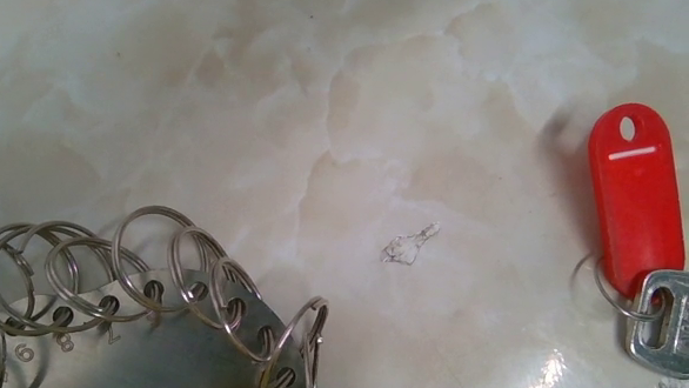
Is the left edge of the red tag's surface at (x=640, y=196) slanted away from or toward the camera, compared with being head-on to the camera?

toward the camera

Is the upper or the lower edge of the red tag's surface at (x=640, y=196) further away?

the upper edge

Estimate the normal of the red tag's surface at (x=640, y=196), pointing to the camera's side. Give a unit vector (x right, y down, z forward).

[0.21, -0.15, -0.97]

